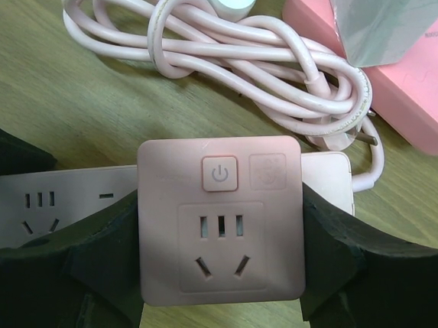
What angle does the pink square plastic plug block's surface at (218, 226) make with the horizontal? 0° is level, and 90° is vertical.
2 degrees
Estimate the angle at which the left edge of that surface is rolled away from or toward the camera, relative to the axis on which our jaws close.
toward by 4 degrees
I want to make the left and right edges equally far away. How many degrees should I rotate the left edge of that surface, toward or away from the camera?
0 degrees
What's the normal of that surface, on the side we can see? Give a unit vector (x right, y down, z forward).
[0.01, 0.02, -1.00]
